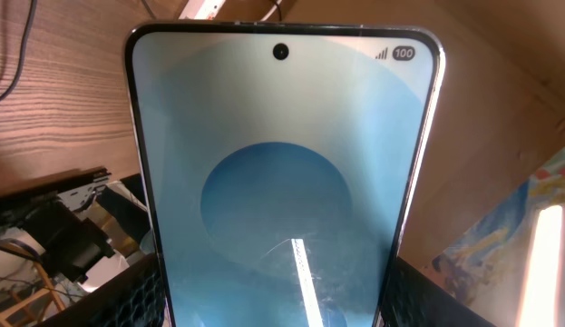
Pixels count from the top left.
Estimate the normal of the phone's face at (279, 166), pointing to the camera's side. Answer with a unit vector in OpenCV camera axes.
[-0.01, 0.37, -0.93]

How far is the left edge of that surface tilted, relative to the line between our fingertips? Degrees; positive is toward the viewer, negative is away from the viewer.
-2

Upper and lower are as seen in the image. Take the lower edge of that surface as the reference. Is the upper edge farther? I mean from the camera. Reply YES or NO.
NO

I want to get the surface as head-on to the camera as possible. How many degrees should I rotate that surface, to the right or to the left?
Turn it 1 deg to the right.

